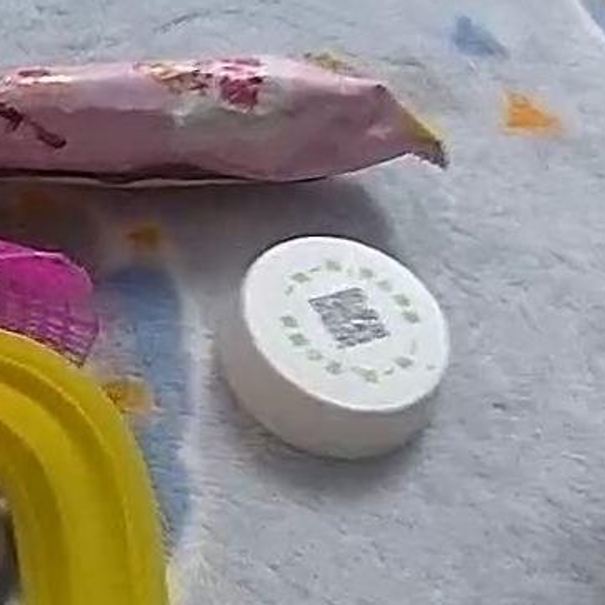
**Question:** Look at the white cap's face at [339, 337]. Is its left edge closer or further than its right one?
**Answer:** closer

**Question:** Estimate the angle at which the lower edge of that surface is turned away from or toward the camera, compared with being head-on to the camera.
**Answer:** 39 degrees toward

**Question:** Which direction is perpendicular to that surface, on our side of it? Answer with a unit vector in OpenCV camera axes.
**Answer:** [0.27, -0.62, -0.73]

